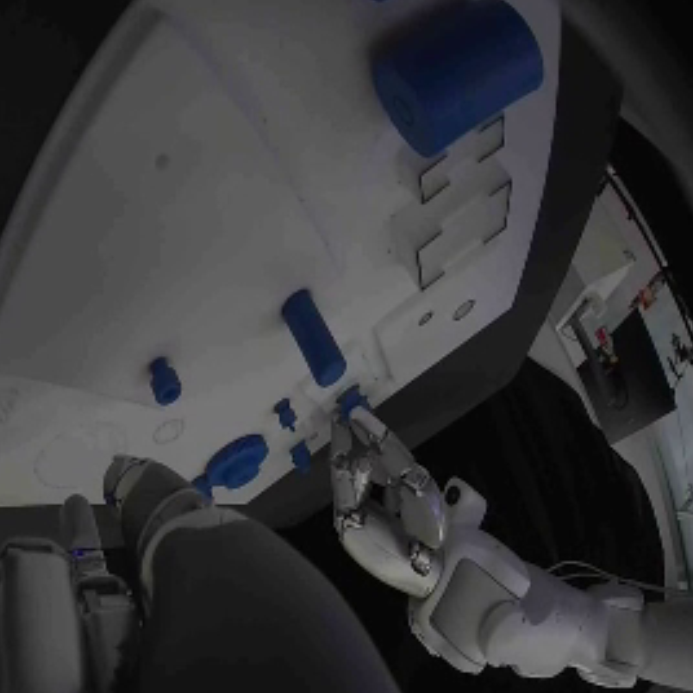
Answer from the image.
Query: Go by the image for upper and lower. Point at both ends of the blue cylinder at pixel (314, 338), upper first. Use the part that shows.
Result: (290, 296) and (336, 380)
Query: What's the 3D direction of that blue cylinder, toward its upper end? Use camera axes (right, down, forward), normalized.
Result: x=-0.52, y=-0.77, z=0.37
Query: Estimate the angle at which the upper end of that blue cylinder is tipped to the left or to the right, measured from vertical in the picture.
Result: Left by 29 degrees
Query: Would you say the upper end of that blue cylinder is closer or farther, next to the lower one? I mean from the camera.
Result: Farther
